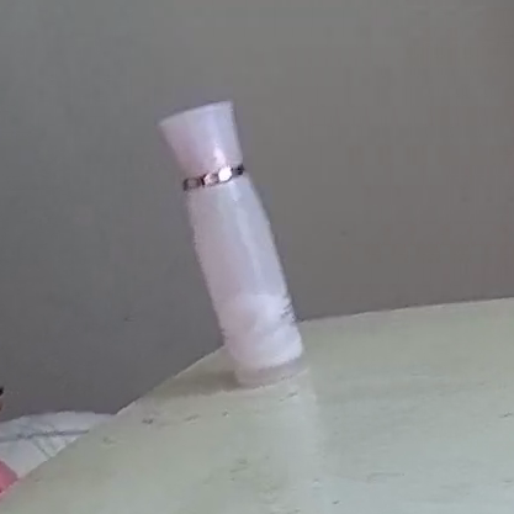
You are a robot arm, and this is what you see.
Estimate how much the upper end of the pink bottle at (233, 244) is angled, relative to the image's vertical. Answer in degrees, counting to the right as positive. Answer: -17
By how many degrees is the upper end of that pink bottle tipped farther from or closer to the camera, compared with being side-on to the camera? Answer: closer to the camera by 3°
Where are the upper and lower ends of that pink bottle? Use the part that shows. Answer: (192, 109) and (274, 381)
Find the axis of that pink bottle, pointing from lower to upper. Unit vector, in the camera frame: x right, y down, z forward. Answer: x=-0.27, y=-0.96, z=-0.07
